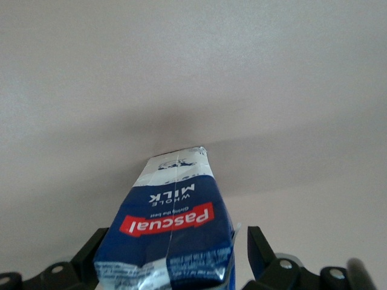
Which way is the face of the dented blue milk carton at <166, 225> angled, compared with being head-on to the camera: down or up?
up

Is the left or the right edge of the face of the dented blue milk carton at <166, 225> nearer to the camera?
right

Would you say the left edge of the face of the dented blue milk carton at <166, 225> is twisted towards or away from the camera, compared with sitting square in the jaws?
away

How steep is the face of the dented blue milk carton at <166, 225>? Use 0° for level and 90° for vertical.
88°

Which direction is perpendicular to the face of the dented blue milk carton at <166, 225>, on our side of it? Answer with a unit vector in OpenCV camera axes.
[-0.16, -0.96, -0.23]

